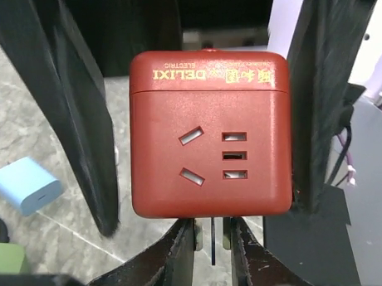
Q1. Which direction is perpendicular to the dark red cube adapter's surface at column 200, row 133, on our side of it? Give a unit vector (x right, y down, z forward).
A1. [-0.07, -0.14, -0.99]

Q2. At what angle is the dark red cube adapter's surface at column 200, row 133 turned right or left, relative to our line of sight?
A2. Left by 2°.

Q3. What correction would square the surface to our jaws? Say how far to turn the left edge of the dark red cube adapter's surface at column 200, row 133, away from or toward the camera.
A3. Turn it away from the camera by 3°.

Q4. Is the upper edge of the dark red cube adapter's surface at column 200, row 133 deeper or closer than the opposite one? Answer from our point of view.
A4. Deeper.

